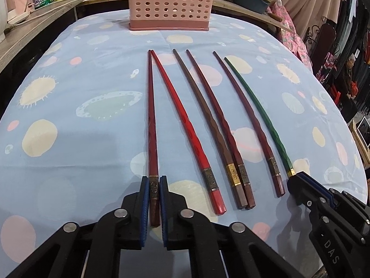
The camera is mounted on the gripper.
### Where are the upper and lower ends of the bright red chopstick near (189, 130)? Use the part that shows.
(151, 49) and (222, 214)

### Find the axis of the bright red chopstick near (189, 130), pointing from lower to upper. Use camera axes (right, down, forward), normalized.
[-0.33, -0.82, 0.47]

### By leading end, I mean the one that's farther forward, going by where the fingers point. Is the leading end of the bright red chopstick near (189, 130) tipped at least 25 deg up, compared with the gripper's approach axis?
yes

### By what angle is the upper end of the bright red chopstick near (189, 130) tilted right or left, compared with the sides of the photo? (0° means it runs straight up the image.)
23 deg left

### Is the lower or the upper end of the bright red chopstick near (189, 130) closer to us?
the lower end

